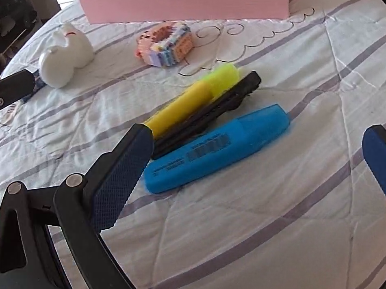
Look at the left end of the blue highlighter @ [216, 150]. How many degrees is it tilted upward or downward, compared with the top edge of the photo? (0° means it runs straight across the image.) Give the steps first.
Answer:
Ends: left [144, 183]; right [286, 112]
Result: 27 deg downward
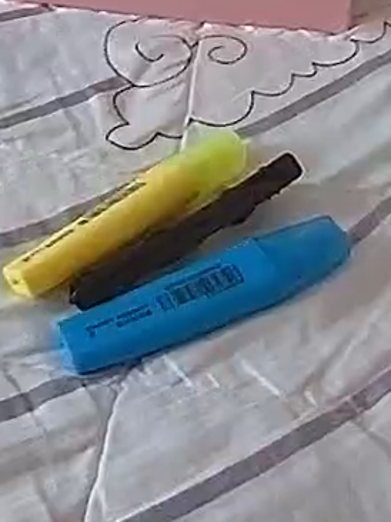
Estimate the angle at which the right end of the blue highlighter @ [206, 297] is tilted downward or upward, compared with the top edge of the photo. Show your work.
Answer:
Ends: right [346, 234]; left [63, 352]
Result: 23 deg upward
